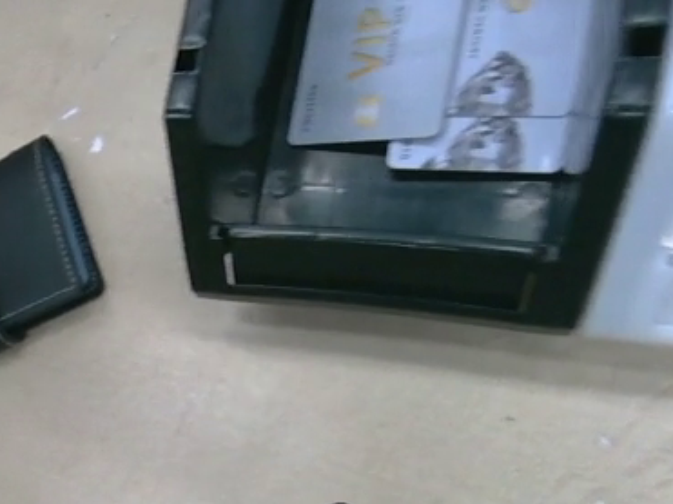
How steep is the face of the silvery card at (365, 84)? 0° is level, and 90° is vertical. 4 degrees
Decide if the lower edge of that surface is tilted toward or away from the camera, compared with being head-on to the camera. toward
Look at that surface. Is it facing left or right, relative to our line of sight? left
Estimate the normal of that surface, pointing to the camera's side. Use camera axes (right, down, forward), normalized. [-0.21, -0.32, -0.92]
